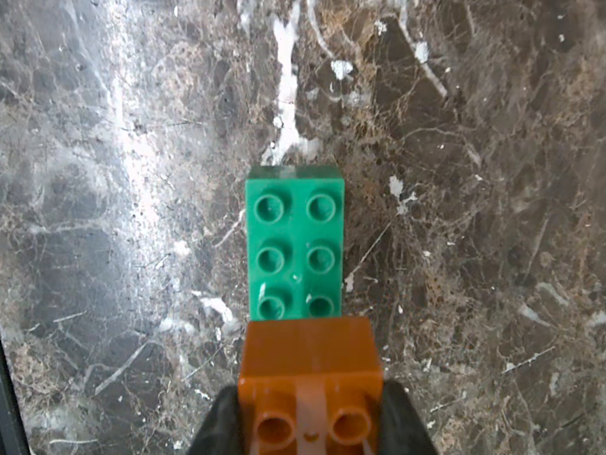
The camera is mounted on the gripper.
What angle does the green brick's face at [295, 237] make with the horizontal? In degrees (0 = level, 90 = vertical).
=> 3°
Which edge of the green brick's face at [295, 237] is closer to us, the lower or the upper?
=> The upper edge
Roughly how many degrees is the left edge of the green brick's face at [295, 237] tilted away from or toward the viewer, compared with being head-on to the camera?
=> 1° away from the viewer
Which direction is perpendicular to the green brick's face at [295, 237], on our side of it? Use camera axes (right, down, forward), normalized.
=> x=0.00, y=0.31, z=-0.95
